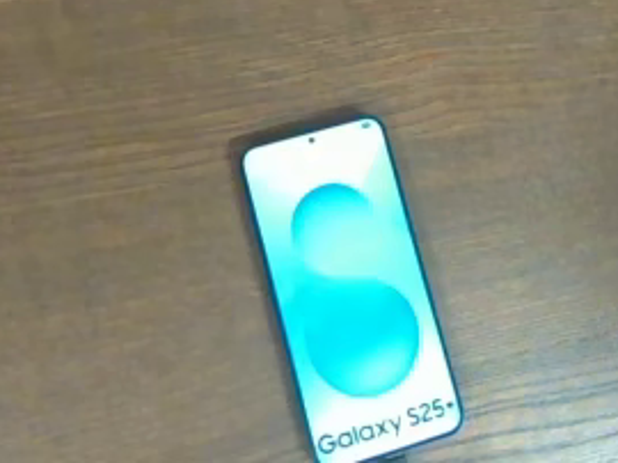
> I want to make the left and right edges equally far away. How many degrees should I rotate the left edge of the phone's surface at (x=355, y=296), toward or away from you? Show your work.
Normal (right, down, forward): (0.10, 0.06, -0.99)
Result: Turn it away from me by 10°.
